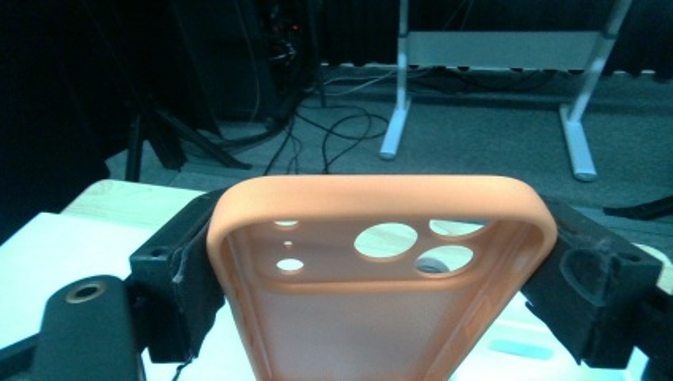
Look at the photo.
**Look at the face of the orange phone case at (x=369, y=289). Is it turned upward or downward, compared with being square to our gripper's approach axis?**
Down.

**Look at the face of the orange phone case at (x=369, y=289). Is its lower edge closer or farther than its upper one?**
Farther.

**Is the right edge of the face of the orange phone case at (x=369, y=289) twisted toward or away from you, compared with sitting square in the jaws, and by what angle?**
Away by 1°.

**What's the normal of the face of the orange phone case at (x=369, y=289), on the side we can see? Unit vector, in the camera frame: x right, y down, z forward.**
x=0.02, y=0.63, z=-0.78

